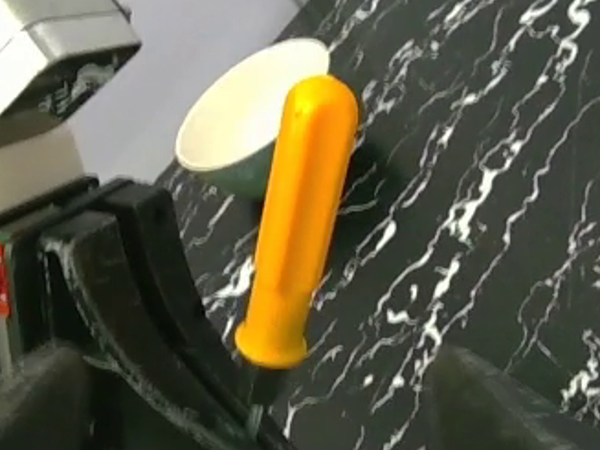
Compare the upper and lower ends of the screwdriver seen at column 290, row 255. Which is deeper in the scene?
lower
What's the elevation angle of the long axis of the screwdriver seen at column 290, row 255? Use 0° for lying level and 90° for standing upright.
47°
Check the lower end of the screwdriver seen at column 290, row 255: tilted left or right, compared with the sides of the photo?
left
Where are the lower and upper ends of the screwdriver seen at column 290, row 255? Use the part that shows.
column 254, row 433 and column 327, row 75
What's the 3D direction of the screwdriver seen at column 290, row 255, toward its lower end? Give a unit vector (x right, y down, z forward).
[-0.18, 0.88, 0.45]
